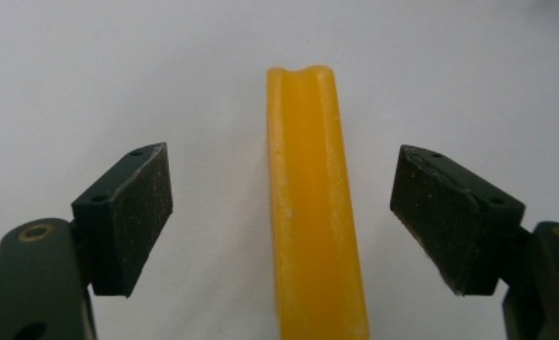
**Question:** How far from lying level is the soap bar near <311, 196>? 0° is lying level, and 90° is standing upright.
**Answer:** 1 deg

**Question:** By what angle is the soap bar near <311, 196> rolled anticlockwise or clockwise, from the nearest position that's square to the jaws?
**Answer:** 3 deg anticlockwise

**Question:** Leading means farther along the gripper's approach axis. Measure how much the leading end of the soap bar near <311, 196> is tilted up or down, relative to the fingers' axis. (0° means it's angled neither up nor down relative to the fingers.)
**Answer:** 55 deg up

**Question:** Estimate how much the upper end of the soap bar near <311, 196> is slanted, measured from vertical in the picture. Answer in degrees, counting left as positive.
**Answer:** 5

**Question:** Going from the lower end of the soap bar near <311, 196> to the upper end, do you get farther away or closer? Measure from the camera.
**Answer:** farther away

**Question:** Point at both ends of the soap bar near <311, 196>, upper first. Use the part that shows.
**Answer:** <299, 65> and <323, 339>

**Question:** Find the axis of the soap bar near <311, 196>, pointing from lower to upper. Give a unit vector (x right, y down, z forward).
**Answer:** x=-0.06, y=-0.95, z=0.29

